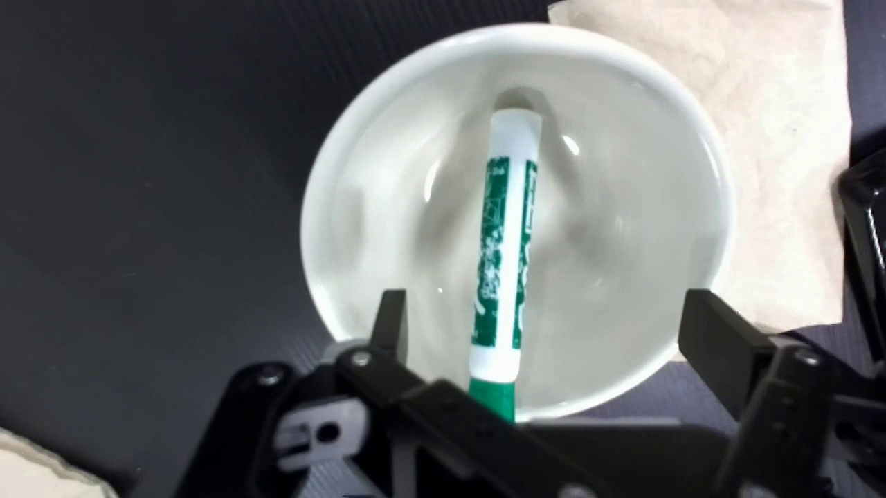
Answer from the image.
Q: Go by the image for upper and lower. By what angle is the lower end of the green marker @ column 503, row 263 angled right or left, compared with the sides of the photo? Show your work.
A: Ends: lower column 489, row 418; upper column 517, row 108
Result: 5° left.
